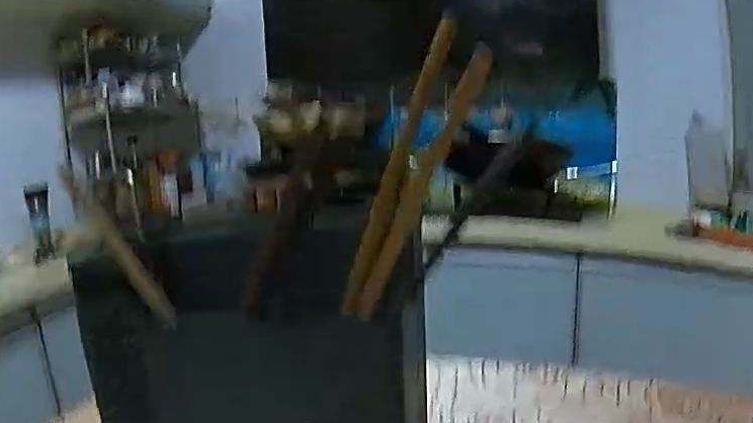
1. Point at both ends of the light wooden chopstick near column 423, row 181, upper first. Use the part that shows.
column 488, row 47 and column 360, row 318
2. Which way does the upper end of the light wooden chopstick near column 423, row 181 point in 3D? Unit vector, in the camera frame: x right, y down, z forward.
(0.31, -0.79, -0.53)
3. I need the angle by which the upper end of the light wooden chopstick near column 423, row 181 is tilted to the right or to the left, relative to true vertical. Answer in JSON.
{"direction": "right", "degrees": 25}
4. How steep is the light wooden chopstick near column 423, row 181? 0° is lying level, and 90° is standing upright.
53 degrees
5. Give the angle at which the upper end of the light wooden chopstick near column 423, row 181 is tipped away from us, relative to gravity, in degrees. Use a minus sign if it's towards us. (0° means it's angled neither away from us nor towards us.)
-31
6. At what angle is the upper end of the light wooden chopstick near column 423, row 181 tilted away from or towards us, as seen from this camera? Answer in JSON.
{"direction": "towards", "degrees": 30}
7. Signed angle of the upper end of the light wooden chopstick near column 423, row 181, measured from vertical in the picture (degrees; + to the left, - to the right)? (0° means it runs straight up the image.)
-25
